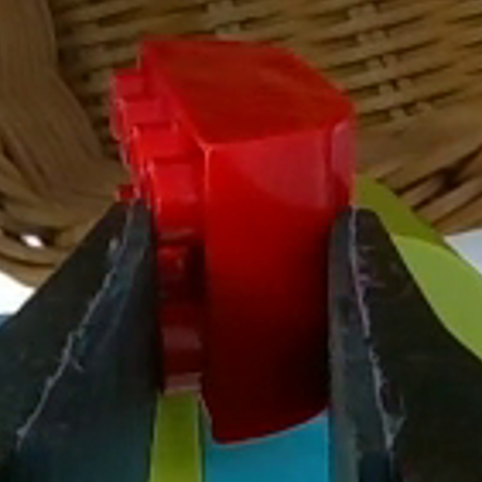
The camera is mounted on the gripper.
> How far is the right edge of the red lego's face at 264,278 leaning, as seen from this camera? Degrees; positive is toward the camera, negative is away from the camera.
-19
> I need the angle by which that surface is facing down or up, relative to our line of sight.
Down by 24°
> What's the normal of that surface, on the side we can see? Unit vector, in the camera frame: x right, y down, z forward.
[0.29, 0.37, -0.88]
